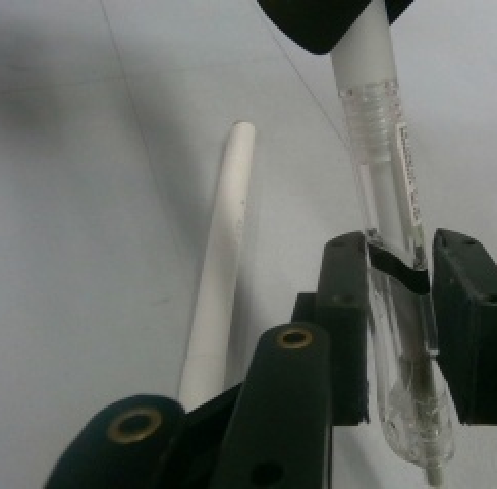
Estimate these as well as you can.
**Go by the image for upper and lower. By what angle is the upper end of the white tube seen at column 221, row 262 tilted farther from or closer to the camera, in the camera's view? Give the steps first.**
Ends: upper column 243, row 122; lower column 197, row 411
Axis, lower to upper (right, down, forward): [0.09, -0.80, 0.60]
Result: Farther by 38°.

